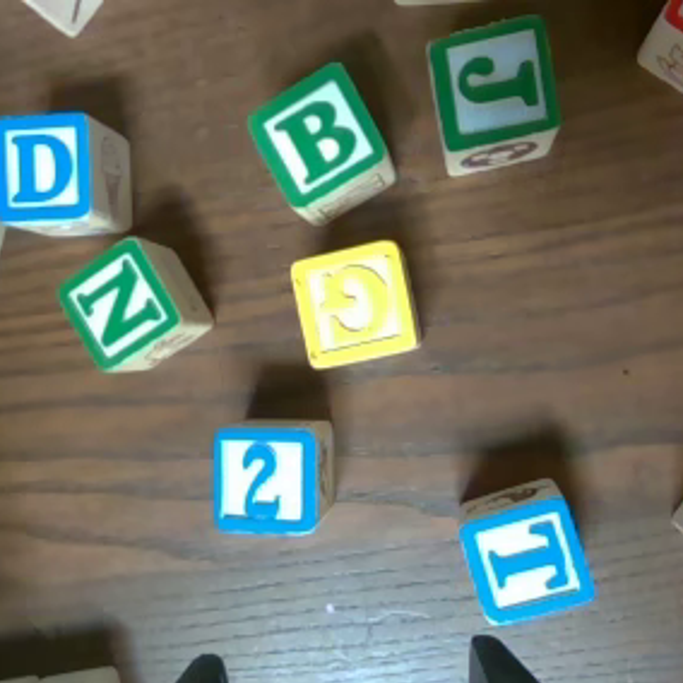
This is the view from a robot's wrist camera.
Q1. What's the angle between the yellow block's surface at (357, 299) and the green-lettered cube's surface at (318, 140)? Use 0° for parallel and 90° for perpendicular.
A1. 0 degrees.

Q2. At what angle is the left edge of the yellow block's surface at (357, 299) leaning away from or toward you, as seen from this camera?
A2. Away by 7 degrees.

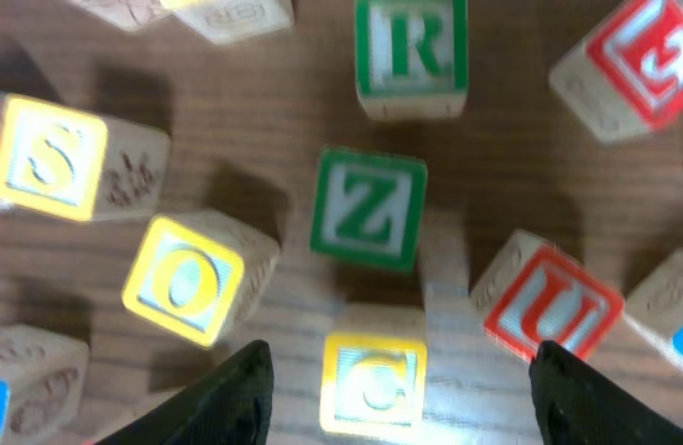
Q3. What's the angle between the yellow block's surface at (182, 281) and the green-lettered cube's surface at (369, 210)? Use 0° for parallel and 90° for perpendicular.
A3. 1 degree.

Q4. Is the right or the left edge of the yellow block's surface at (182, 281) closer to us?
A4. Right.

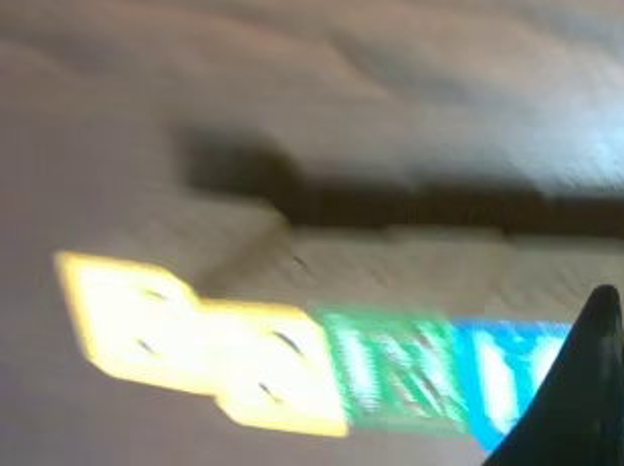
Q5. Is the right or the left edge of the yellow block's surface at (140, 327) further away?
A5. Left.

